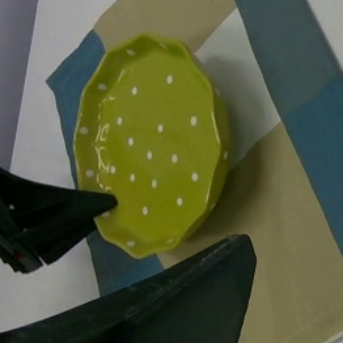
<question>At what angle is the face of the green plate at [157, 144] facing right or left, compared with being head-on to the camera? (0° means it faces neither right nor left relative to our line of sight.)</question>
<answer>49° left</answer>
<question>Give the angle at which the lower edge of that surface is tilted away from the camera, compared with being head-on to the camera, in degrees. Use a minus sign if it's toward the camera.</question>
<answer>-4</answer>
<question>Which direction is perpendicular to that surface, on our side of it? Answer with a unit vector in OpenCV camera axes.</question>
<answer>(-0.74, -0.01, -0.67)</answer>
